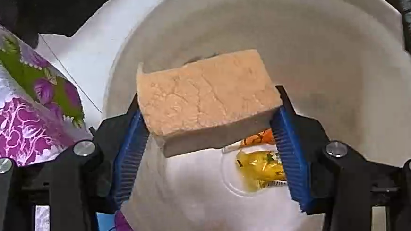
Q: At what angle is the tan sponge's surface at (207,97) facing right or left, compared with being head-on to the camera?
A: 6° right.
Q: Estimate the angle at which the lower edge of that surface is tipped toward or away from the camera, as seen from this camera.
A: 24° toward the camera.
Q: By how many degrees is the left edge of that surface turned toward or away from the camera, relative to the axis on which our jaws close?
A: 5° toward the camera.
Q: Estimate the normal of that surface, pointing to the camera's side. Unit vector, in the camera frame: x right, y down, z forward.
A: [0.09, -0.35, -0.93]
